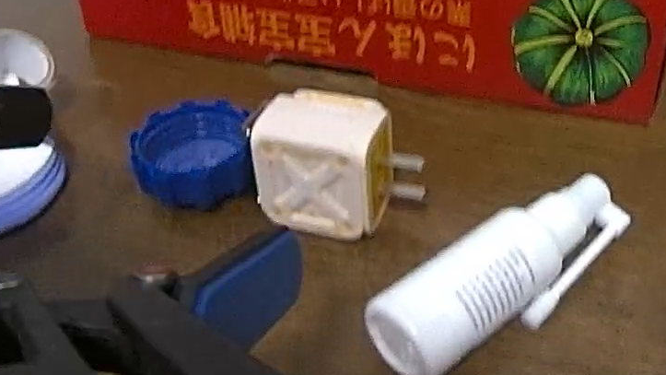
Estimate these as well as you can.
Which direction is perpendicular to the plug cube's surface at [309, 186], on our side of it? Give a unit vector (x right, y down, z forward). (-0.36, 0.57, -0.74)
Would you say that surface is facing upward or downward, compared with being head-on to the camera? Down
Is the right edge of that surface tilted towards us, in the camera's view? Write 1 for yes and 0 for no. 1
